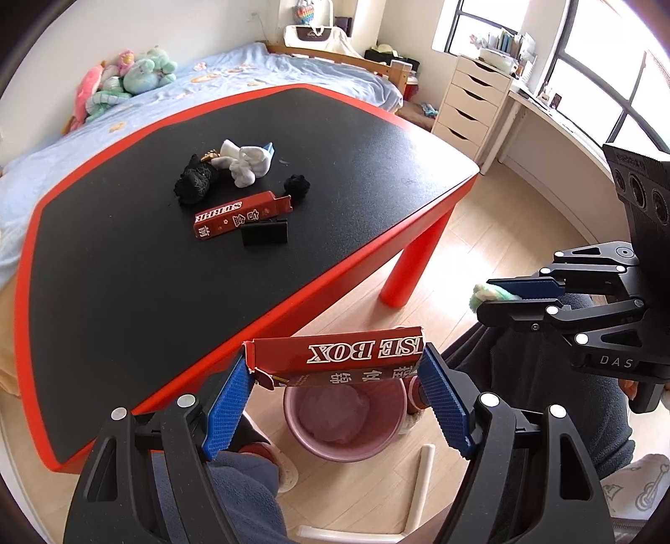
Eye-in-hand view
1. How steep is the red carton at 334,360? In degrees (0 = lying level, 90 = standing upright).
5 degrees
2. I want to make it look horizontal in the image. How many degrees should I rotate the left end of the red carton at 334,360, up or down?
Turn it up by 5 degrees
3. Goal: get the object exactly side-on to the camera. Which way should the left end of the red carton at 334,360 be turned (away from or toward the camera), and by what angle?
Turn it away from the camera by 3 degrees
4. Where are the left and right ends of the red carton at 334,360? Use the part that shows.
244,364 and 424,349
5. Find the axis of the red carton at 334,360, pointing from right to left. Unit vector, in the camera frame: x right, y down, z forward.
(-0.99, 0.07, -0.08)
